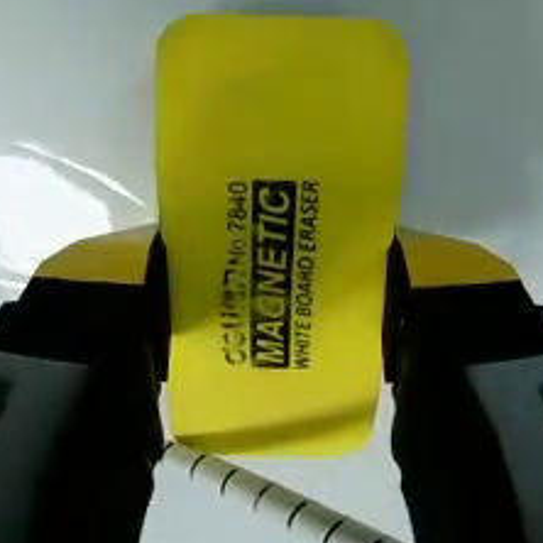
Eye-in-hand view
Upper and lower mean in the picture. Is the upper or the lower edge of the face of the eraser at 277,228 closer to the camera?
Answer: the upper edge
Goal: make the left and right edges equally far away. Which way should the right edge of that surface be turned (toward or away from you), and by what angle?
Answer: 0 deg
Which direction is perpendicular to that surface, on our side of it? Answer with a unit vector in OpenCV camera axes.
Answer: (-0.01, 0.43, -0.90)
